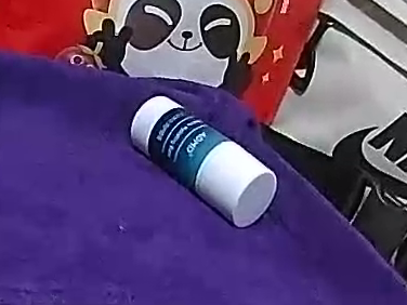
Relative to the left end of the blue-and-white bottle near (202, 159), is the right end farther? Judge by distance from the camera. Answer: no
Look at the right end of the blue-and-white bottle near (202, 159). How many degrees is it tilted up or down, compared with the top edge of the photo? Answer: 38 degrees down
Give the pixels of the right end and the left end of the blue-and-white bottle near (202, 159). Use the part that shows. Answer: (266, 211) and (136, 110)
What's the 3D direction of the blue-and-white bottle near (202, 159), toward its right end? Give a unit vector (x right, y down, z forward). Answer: (0.72, 0.53, -0.45)
